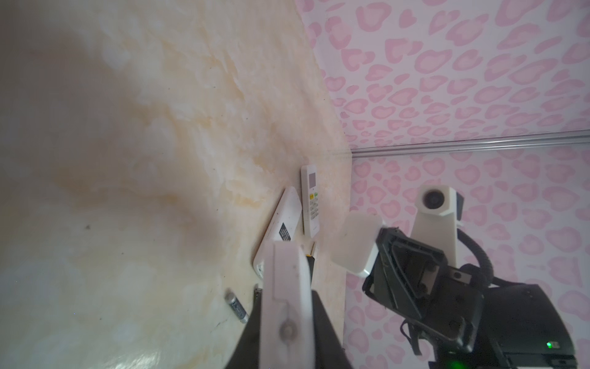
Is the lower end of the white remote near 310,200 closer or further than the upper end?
further
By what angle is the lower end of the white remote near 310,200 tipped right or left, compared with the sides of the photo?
3 degrees right
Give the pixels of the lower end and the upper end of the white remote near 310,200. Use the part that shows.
311,237 and 308,164
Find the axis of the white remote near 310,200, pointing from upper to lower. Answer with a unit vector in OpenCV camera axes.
x=0.06, y=0.99, z=0.12
